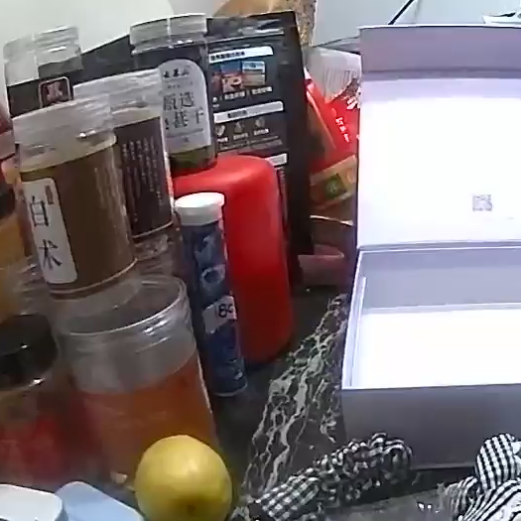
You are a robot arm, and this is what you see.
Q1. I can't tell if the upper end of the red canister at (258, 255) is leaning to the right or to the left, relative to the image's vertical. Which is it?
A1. to the left

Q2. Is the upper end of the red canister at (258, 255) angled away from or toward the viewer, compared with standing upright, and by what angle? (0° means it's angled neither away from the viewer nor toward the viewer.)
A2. 2° away from the viewer

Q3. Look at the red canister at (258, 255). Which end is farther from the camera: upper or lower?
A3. the lower end

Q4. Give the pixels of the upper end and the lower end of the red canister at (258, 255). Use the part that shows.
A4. (245, 150) and (275, 359)

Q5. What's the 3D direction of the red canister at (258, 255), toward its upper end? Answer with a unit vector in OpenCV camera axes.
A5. x=-0.15, y=-0.94, z=-0.30

